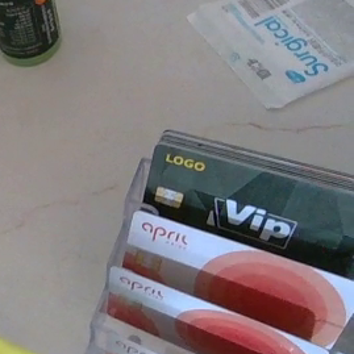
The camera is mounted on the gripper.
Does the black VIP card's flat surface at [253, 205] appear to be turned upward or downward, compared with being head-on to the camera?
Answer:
down
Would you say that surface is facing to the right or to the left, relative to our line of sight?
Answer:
left
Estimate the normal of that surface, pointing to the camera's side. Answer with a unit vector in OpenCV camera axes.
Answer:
[-0.24, 0.52, -0.82]
